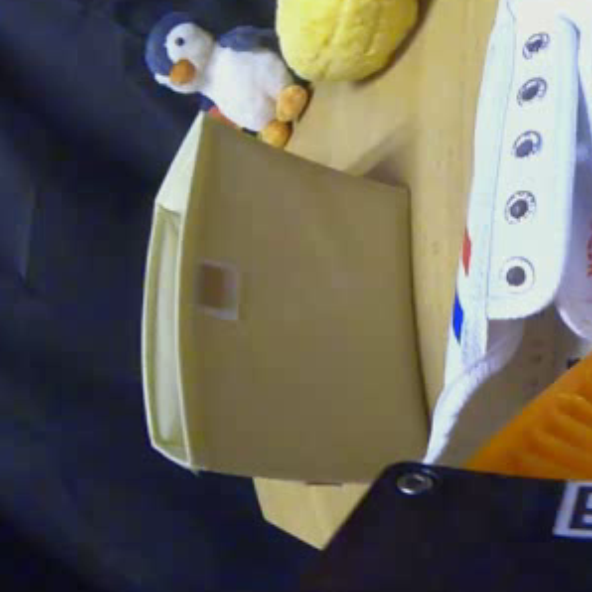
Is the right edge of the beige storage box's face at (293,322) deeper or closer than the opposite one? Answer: deeper
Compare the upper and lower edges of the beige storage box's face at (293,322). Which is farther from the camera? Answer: the upper edge
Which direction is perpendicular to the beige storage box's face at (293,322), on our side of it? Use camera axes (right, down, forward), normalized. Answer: [0.38, -0.24, -0.89]
